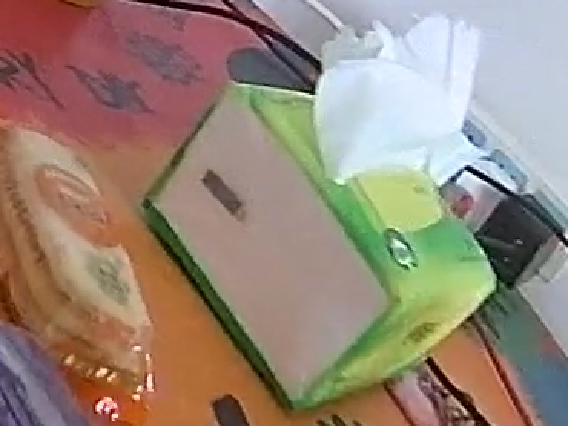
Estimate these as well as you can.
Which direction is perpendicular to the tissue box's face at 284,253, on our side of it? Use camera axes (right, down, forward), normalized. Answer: [-0.43, 0.00, -0.90]
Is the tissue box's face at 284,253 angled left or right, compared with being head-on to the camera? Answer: Left.
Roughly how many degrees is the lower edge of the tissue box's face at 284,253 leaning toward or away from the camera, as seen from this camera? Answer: Away from the camera by 2 deg.
